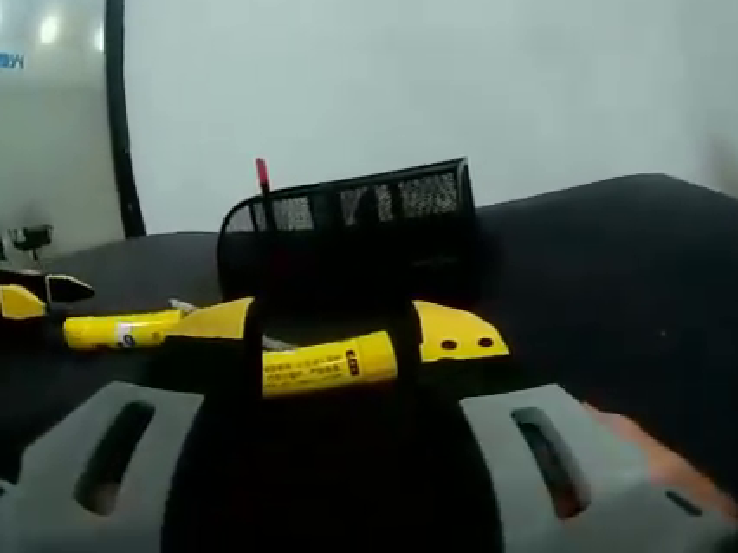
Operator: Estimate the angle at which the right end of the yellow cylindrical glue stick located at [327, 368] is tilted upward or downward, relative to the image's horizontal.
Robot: upward by 9 degrees
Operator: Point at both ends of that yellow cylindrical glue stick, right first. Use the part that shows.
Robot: [394, 355] and [260, 375]
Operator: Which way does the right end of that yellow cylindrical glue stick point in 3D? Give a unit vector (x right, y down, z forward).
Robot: [0.98, -0.20, 0.09]
